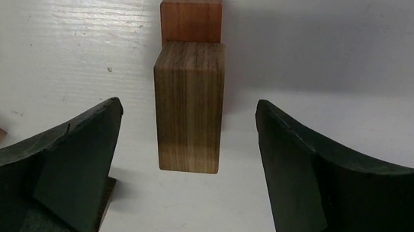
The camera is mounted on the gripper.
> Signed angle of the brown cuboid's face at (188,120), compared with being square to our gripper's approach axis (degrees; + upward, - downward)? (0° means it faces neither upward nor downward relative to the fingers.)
24
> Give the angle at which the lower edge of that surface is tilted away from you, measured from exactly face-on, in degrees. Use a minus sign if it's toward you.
36
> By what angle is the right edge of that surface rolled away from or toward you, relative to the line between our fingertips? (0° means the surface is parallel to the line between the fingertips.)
3 deg toward
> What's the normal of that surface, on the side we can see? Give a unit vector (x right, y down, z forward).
(-0.03, 0.58, -0.81)
